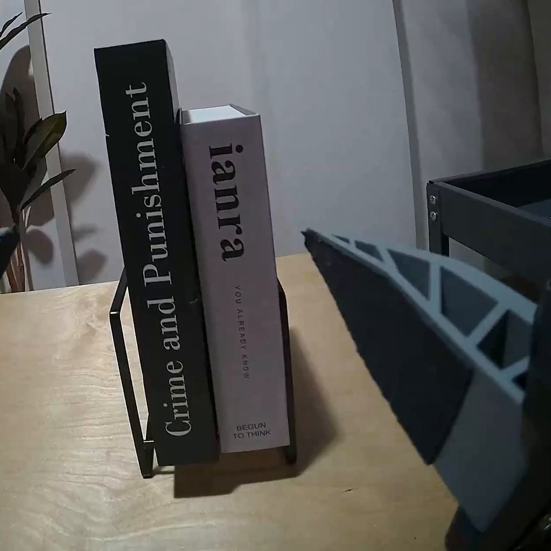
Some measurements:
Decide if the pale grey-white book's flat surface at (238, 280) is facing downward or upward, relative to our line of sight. down
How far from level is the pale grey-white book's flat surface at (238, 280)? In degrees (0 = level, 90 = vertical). 90 deg
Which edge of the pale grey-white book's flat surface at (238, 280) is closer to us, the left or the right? left
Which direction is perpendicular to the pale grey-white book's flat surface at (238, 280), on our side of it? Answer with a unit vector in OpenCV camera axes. x=0.23, y=0.41, z=-0.88
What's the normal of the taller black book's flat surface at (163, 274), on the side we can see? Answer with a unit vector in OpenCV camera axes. x=0.19, y=0.41, z=-0.89
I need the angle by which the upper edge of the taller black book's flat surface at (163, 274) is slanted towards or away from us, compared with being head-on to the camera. towards by 24 deg
